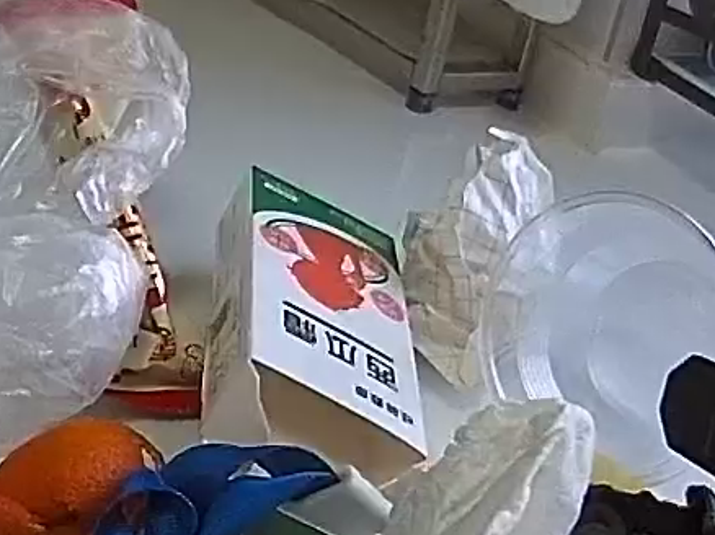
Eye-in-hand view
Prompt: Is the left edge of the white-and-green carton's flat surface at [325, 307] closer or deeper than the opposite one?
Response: Closer.

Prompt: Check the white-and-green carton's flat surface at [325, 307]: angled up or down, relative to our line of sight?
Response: Up.

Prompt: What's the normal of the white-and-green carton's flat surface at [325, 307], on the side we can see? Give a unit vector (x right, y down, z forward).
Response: [0.53, -0.74, -0.42]

